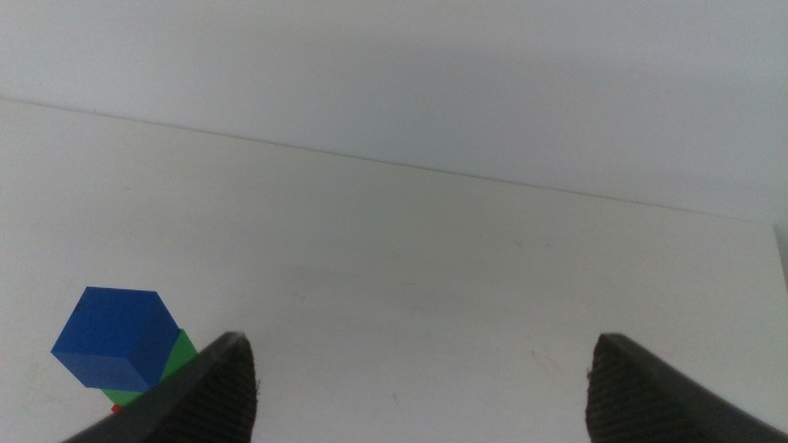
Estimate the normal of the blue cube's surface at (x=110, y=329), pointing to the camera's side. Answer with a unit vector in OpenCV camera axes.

x=-0.01, y=-0.61, z=-0.79

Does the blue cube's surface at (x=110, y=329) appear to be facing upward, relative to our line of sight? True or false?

true

